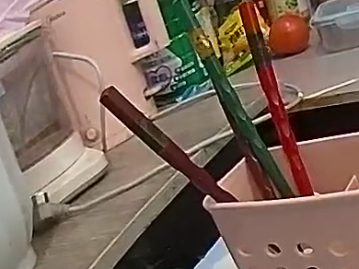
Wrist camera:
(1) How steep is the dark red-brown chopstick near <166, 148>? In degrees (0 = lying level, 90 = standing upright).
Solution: 66°
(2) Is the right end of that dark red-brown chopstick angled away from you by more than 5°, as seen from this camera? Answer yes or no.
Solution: Yes
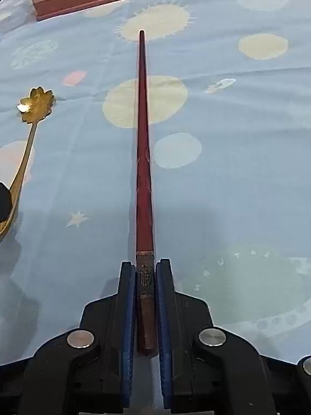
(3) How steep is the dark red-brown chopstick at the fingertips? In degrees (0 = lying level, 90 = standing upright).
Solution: 3°
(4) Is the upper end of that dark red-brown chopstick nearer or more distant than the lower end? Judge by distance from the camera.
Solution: More distant
